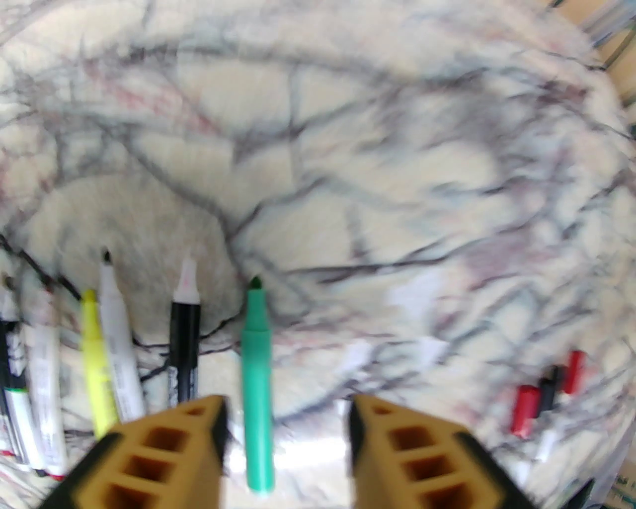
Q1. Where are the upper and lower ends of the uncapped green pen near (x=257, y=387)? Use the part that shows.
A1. (x=256, y=276) and (x=260, y=493)

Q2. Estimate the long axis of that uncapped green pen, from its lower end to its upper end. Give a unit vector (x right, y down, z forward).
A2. x=-0.01, y=-0.99, z=0.12

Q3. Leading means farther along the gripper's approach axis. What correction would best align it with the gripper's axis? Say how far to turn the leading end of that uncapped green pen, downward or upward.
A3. Turn it down by 54°.

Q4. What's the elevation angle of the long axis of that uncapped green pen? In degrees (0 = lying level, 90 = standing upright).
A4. 2°.

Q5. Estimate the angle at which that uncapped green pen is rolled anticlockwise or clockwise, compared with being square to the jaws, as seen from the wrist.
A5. 0°.

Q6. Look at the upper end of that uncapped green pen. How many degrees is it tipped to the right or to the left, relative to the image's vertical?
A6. Left by 1°.

